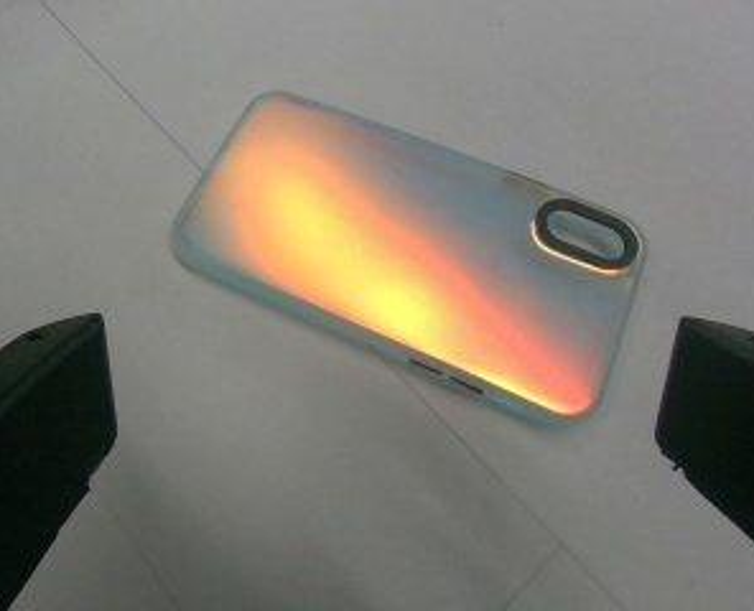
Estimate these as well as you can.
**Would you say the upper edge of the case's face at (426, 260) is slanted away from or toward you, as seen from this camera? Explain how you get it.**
Normal (right, down, forward): (0.04, -0.36, -0.93)
Result: away from me

